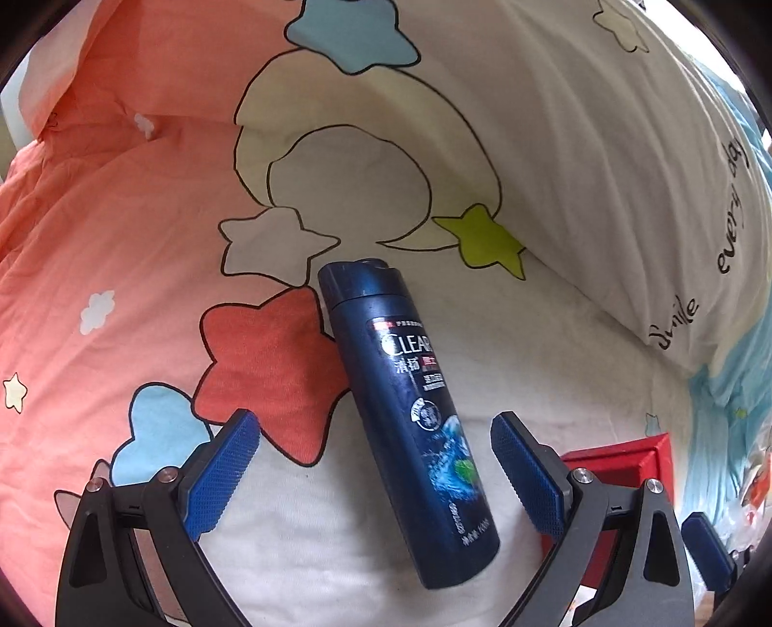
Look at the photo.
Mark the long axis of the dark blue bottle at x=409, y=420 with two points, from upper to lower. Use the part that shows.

x=350, y=255 and x=468, y=580

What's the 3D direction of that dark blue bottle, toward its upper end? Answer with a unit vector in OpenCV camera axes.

(-0.34, -0.87, 0.36)

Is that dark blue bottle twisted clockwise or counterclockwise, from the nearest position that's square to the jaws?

counterclockwise

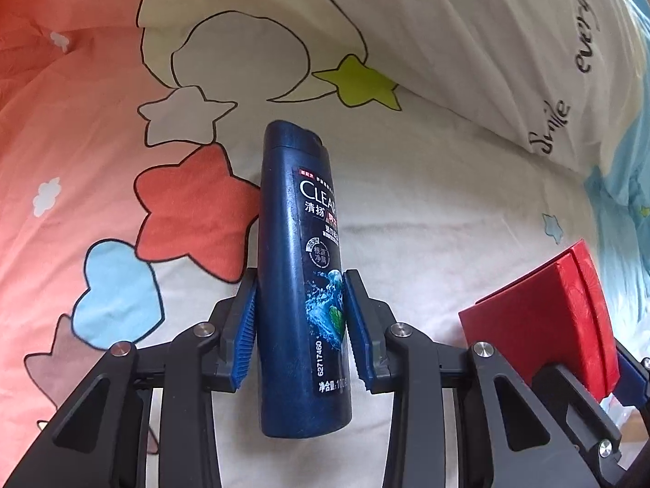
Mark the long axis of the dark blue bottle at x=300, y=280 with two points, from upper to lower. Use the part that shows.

x=294, y=120 and x=306, y=438

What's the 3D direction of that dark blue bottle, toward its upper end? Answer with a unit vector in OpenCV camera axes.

(-0.07, -0.95, 0.31)

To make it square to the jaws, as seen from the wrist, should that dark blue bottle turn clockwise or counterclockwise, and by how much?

turn it 3 degrees clockwise

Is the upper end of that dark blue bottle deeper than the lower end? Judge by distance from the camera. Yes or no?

yes

